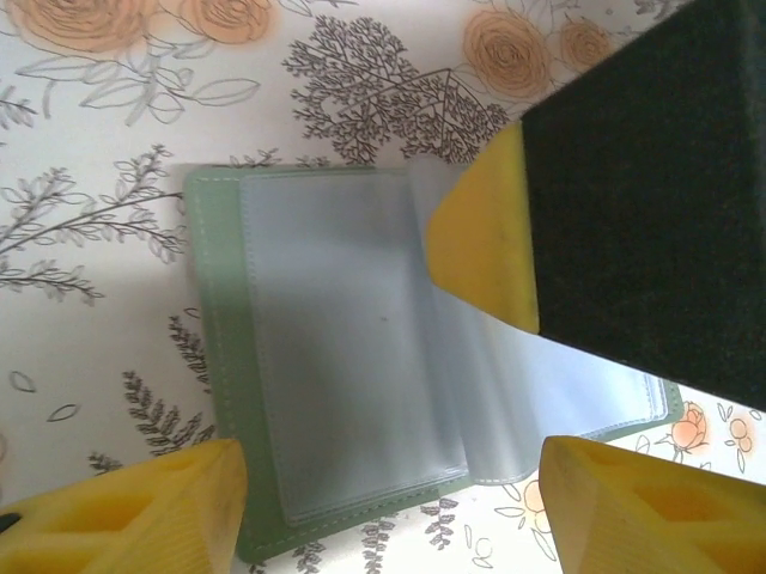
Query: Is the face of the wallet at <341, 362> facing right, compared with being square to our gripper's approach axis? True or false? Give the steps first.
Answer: Normal (right, down, forward): [0.29, -0.20, -0.94]
Fingers: [0.01, -0.43, 0.90]
Result: true
